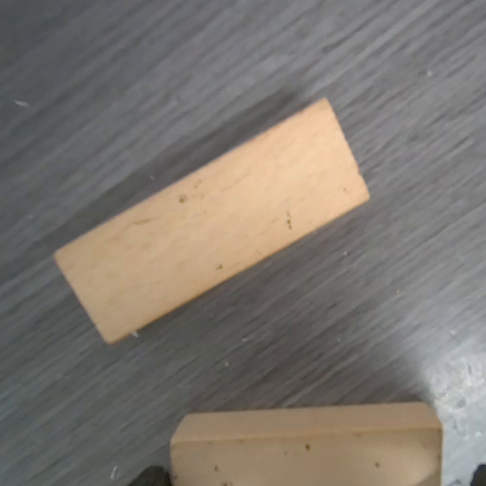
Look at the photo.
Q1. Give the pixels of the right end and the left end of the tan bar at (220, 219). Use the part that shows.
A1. (349, 147) and (75, 301)

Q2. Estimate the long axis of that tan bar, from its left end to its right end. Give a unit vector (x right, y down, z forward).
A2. (0.87, -0.47, -0.13)

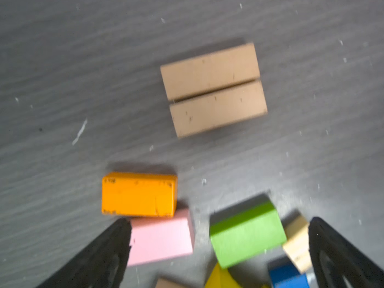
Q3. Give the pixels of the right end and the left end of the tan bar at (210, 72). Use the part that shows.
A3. (257, 59) and (164, 85)

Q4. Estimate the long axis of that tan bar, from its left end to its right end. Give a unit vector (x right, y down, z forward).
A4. (0.96, -0.25, -0.13)

